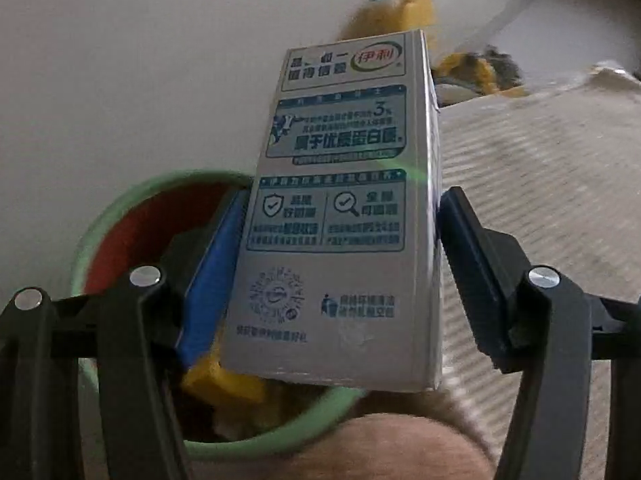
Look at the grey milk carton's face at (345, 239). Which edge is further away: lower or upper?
Upper.
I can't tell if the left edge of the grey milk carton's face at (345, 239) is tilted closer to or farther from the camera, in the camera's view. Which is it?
Farther.
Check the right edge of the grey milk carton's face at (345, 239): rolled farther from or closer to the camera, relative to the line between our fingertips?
Closer.
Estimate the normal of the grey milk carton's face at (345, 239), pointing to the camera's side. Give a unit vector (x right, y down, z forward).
[-0.30, -0.34, -0.89]
